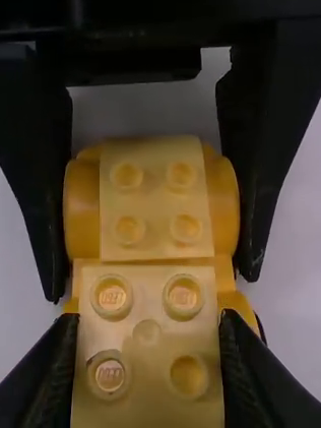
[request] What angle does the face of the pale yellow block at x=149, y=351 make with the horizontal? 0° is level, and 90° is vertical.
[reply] 2°
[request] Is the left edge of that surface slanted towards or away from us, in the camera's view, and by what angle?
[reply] 2° towards us
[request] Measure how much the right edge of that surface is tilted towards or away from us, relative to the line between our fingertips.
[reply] 3° away from us
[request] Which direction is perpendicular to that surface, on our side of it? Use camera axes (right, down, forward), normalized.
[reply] x=0.06, y=-0.40, z=-0.91
